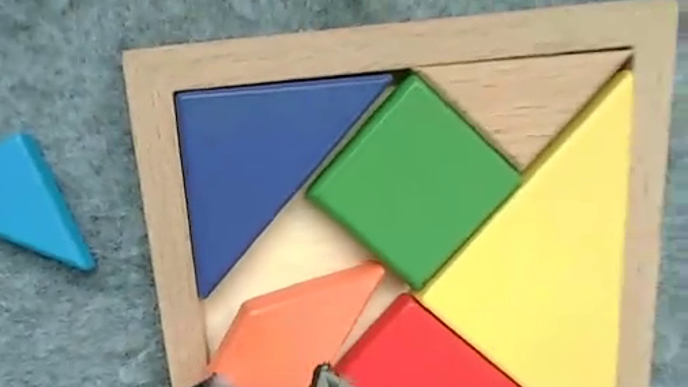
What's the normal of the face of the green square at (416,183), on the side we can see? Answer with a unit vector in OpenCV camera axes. x=0.16, y=0.09, z=-0.98
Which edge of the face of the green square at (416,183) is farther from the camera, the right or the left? The right edge.
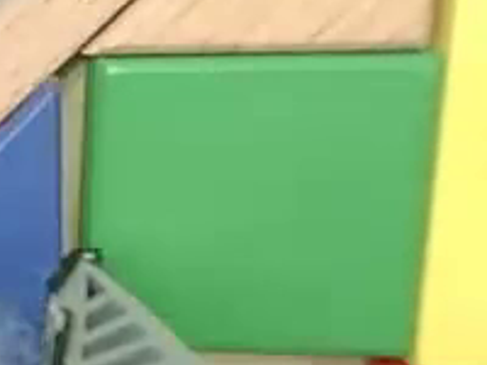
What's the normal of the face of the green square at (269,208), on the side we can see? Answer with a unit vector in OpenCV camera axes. x=0.28, y=0.28, z=-0.92
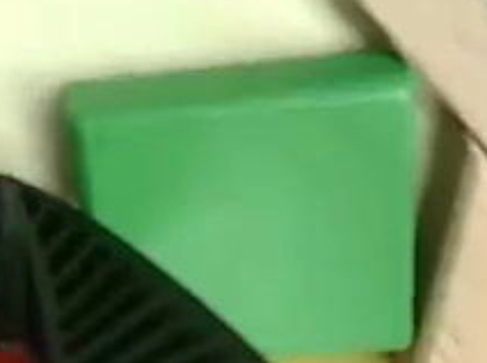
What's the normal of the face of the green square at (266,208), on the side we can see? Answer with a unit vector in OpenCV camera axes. x=0.15, y=0.56, z=-0.82
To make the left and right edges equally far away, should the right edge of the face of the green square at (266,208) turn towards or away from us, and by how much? Turn it 12 degrees towards us.
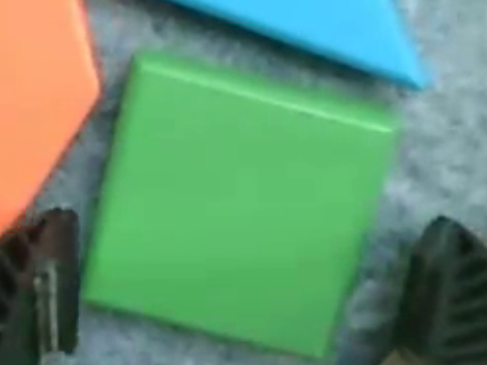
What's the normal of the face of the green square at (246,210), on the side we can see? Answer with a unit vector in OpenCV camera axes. x=0.05, y=0.32, z=-0.95
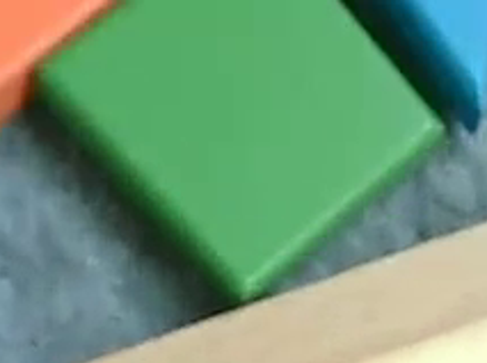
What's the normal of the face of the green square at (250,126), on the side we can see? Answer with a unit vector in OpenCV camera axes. x=0.03, y=-0.33, z=-0.94
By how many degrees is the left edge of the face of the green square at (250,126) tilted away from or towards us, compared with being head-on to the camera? 3 degrees towards us.
